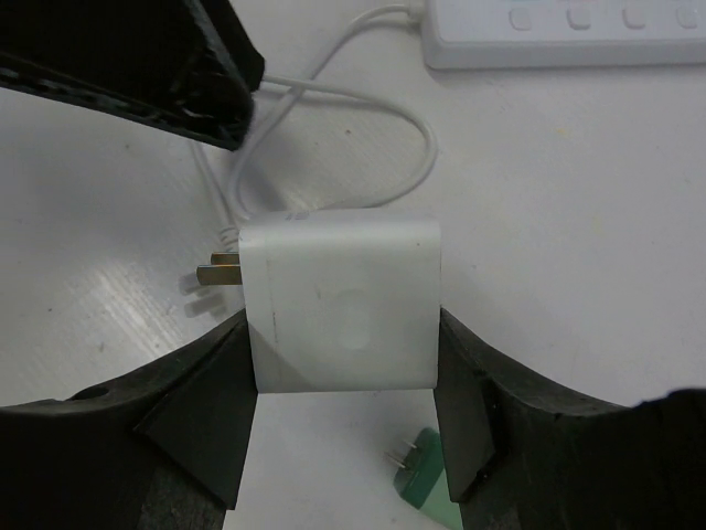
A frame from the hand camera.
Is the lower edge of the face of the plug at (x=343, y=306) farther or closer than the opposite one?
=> farther
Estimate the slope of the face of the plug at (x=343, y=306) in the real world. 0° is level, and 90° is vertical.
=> 26°
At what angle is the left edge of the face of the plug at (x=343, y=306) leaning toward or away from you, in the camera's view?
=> away by 2°
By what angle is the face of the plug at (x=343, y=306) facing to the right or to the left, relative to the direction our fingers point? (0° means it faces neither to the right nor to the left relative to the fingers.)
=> right by 2°
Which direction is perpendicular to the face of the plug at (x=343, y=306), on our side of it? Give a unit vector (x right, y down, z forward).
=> (-0.01, 0.29, -0.96)
